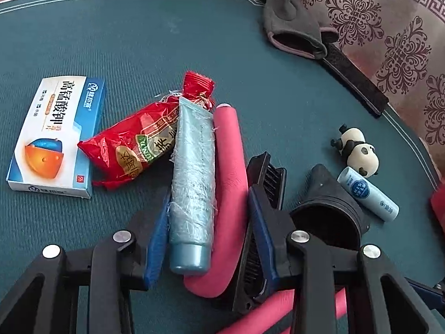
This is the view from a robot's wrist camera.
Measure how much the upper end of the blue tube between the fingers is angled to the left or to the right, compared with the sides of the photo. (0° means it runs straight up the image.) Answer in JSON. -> {"direction": "right", "degrees": 1}
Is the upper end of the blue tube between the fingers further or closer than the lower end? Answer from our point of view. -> further
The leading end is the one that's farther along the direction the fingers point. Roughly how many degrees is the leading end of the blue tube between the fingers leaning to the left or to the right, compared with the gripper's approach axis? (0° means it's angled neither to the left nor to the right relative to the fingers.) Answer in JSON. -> {"direction": "left", "degrees": 1}
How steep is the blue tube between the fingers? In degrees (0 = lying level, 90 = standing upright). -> 5°
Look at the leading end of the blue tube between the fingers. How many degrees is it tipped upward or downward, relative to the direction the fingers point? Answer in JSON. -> {"direction": "up", "degrees": 31}
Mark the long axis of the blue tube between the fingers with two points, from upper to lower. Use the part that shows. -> column 195, row 97 and column 191, row 274
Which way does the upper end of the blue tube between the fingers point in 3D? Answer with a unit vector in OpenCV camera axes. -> x=-0.05, y=-0.82, z=0.56
